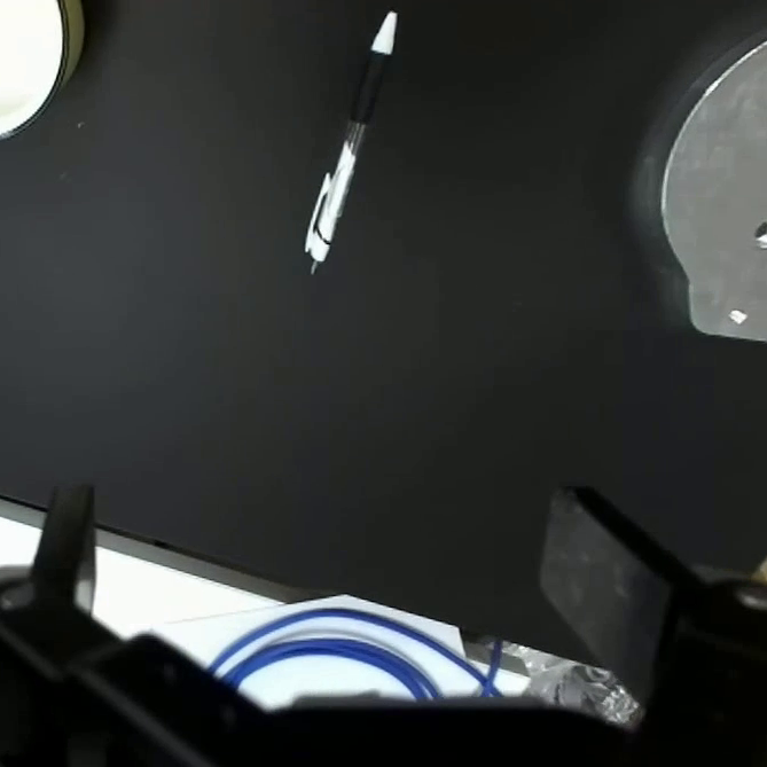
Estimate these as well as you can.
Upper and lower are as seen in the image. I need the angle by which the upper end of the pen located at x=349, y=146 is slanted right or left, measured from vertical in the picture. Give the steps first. Ends: upper x=394, y=11; lower x=309, y=268
Result: Right by 18°
